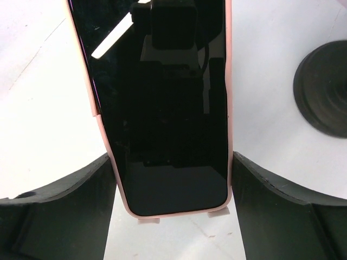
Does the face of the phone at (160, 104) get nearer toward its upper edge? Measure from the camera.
yes
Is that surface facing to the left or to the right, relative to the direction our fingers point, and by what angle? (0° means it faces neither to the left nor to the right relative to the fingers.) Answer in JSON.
{"direction": "right", "degrees": 5}
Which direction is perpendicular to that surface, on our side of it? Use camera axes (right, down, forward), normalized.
(0.06, 0.35, -0.94)
